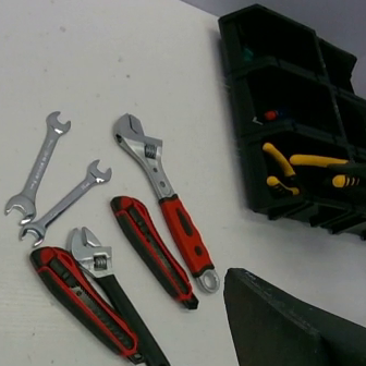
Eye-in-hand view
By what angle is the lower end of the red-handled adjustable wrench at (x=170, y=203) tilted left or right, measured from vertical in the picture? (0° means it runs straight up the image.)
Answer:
right by 26 degrees
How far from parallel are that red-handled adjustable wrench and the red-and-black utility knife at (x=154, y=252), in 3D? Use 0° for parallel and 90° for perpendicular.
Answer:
11 degrees
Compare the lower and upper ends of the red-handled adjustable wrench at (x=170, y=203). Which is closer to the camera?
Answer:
the lower end
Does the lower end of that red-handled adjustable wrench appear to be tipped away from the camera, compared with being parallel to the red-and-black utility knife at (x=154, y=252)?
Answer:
no
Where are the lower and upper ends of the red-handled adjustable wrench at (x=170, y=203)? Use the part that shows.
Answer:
(x=214, y=292) and (x=125, y=114)
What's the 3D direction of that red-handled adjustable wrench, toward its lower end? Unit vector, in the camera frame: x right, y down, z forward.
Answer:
[0.45, 0.88, -0.17]
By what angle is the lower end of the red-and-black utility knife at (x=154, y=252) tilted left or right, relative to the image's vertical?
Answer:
right by 33 degrees
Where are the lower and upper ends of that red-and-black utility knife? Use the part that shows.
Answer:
(x=192, y=310) and (x=117, y=195)
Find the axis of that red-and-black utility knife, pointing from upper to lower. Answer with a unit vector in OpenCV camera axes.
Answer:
[0.55, 0.84, -0.01]
